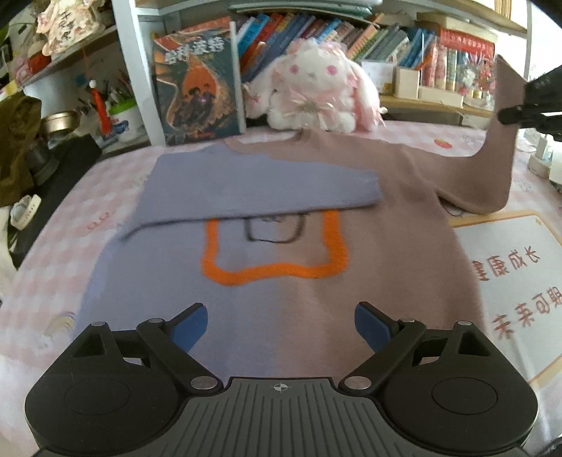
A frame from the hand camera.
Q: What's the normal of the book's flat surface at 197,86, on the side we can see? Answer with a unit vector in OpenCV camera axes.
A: x=-0.21, y=0.47, z=-0.86
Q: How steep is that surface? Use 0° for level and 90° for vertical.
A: 74°
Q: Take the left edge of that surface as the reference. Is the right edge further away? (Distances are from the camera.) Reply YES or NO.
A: NO
